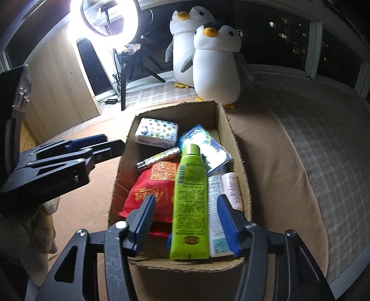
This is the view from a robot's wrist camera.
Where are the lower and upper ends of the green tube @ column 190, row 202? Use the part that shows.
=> column 189, row 259 and column 191, row 144
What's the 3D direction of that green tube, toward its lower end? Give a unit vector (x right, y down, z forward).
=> (-0.03, 0.85, -0.53)
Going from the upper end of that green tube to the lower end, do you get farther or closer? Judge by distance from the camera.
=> closer
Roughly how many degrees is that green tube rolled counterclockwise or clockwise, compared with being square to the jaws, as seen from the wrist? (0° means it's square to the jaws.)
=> 2° clockwise
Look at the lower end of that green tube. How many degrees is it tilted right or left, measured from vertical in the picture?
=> 1° left
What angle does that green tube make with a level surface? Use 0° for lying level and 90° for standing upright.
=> 6°
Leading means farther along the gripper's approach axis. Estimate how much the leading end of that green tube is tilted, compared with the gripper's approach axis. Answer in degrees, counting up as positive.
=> 48
